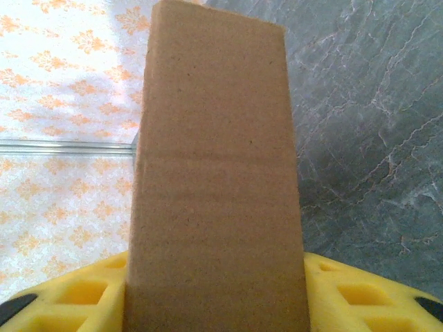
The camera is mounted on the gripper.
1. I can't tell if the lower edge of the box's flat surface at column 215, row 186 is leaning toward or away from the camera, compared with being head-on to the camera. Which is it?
Toward the camera
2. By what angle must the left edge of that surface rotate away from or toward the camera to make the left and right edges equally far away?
Turn it 13 degrees away from the camera
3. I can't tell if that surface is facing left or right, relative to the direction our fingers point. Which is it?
Right
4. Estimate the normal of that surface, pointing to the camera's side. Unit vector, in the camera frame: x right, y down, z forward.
x=0.25, y=-0.25, z=-0.94
